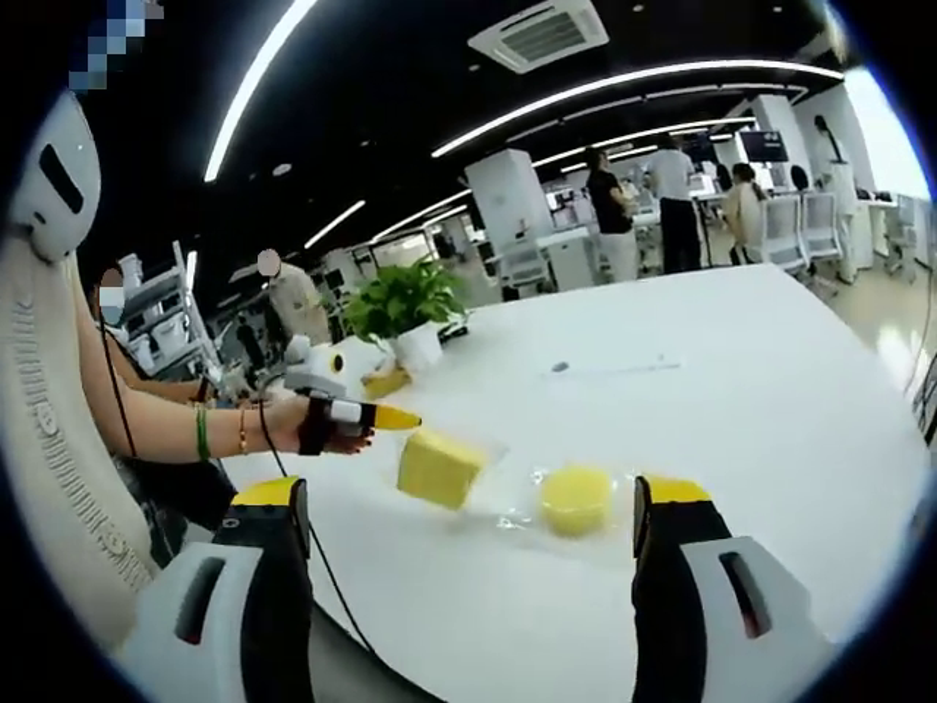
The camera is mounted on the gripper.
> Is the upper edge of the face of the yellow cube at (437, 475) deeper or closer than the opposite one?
closer
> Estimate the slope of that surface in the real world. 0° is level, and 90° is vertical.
75°
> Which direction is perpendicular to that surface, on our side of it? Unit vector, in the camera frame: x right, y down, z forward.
x=-0.06, y=0.10, z=-0.99
